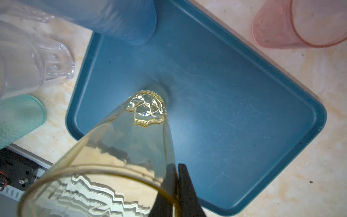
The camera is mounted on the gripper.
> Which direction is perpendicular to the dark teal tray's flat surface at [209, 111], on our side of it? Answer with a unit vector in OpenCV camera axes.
[-0.03, 0.29, -0.96]
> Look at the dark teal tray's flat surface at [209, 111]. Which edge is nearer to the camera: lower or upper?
upper
